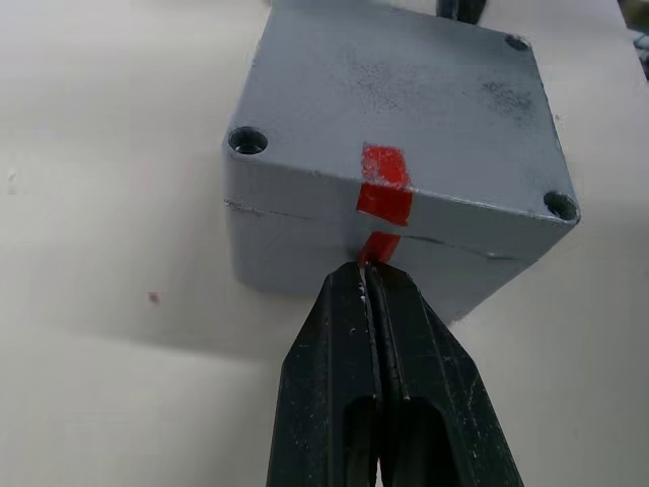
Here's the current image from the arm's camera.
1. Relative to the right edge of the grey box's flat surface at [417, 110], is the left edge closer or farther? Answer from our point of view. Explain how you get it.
Normal (right, down, forward): (0.16, -0.53, -0.83)
Result: closer
